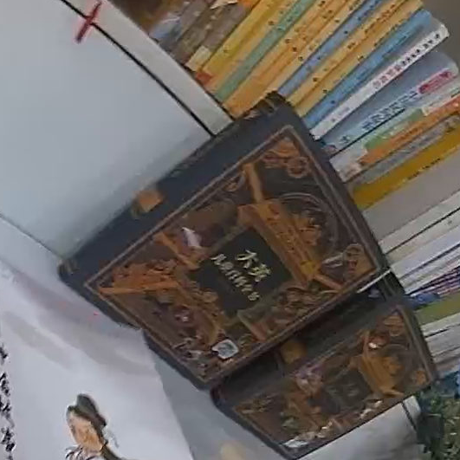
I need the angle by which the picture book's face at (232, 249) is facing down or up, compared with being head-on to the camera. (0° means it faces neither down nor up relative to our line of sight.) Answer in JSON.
{"direction": "down", "degrees": 35}
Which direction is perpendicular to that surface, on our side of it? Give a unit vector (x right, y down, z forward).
[0.27, 0.52, -0.81]
